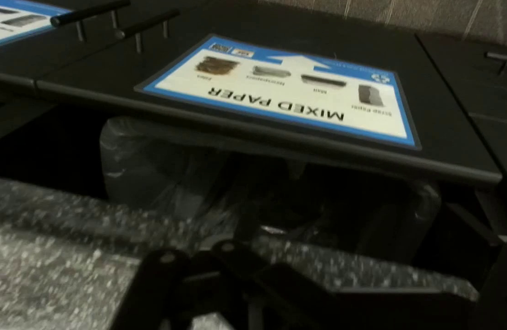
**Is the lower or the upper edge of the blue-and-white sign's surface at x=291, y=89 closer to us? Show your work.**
Normal (right, down, forward): x=0.09, y=-0.81, z=-0.58
Result: The lower edge

